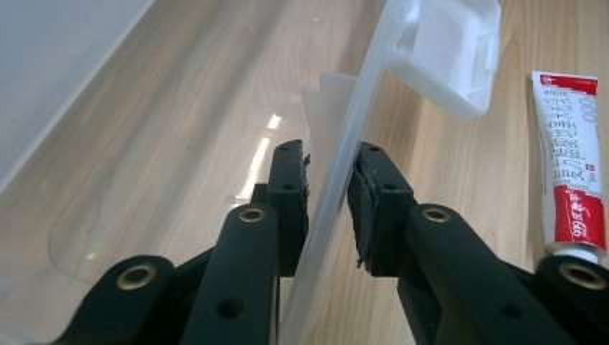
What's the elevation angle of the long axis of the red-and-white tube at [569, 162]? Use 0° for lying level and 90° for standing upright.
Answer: 6 deg
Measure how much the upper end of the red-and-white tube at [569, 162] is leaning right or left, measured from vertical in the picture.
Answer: left by 4 deg
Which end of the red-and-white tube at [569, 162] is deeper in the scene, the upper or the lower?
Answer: upper
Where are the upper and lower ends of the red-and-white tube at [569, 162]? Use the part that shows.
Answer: [562, 65] and [577, 260]
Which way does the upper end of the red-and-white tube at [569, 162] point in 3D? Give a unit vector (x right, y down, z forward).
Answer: x=0.34, y=-0.81, z=0.47
